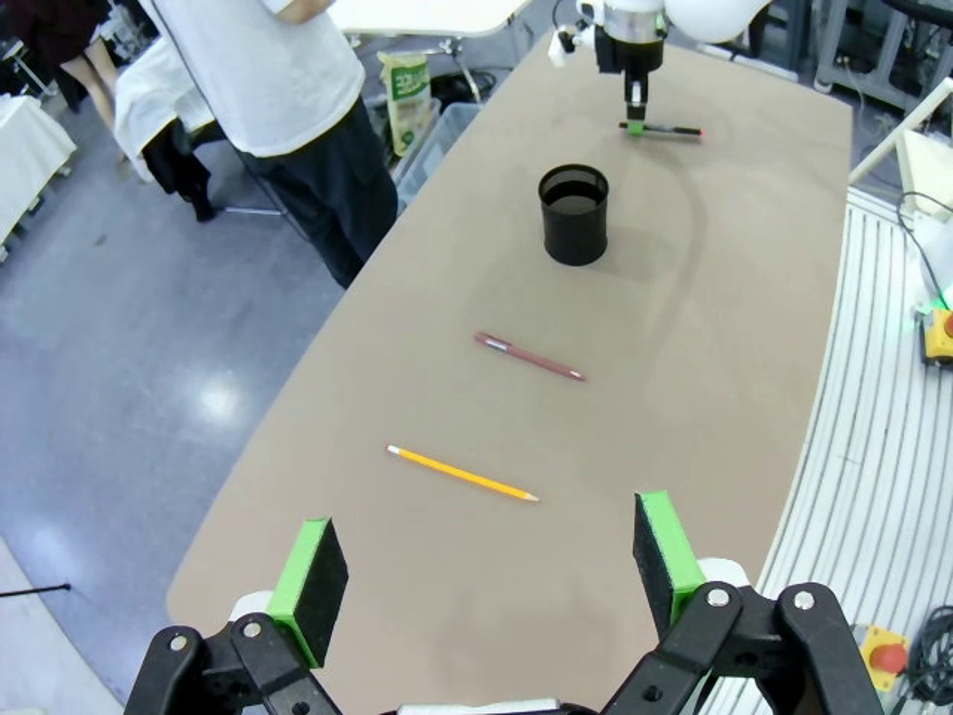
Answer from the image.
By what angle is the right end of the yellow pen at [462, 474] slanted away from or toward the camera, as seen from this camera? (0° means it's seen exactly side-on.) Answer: 16° toward.
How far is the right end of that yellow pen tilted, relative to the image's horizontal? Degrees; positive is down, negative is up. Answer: 20
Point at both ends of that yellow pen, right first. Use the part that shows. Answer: [538, 501] and [386, 447]
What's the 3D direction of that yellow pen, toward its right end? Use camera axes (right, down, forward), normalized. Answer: (0.91, 0.26, -0.31)
